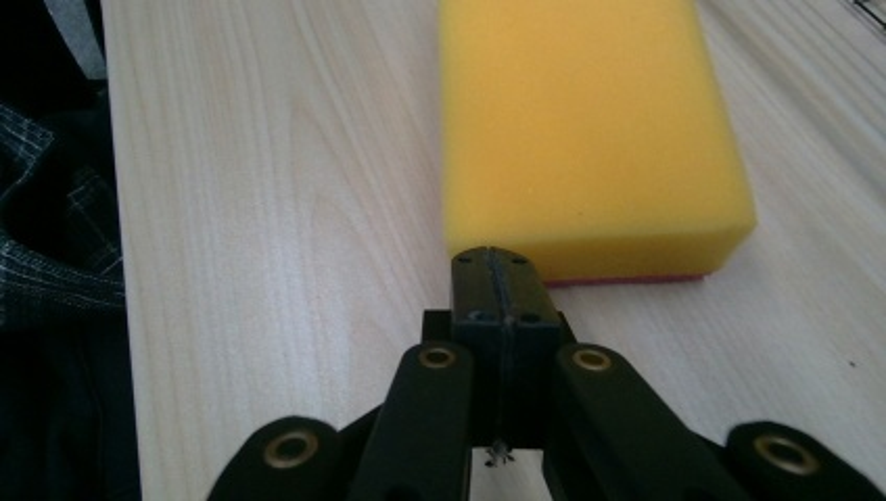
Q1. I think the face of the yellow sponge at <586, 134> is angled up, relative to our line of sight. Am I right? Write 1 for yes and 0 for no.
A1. 1

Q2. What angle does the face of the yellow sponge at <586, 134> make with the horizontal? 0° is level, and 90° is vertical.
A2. 1 degree

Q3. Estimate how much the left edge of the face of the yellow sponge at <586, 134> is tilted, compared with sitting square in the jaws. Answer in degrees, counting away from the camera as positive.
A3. 9

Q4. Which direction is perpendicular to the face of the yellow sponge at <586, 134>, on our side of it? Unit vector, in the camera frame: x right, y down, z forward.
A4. (-0.14, -0.35, -0.93)

